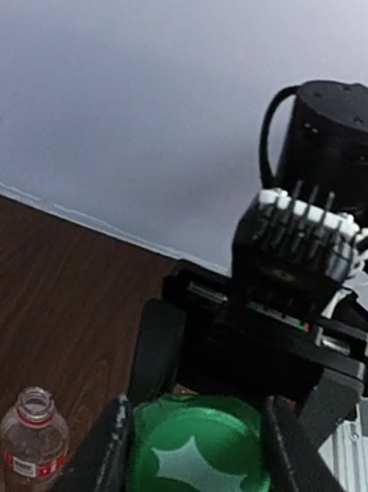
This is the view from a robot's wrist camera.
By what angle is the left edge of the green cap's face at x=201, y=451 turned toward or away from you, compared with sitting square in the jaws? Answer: 2° away
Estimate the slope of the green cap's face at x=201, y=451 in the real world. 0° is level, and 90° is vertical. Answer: 47°
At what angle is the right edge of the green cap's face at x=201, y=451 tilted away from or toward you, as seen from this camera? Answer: 1° toward
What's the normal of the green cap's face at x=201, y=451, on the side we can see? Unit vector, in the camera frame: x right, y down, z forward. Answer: [-0.06, -0.16, -0.99]
